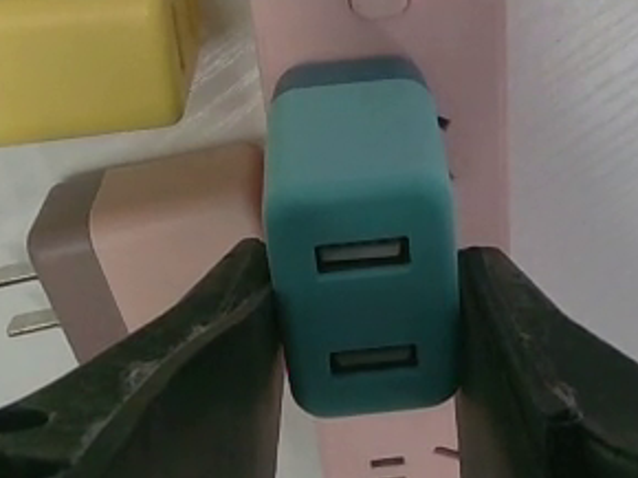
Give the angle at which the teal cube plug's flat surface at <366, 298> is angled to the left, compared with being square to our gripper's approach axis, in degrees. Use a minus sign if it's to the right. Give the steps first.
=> Normal (right, down, forward): x=0.01, y=0.53, z=-0.85
Fingers: x=0.05, y=-0.83, z=0.55
Result: -5
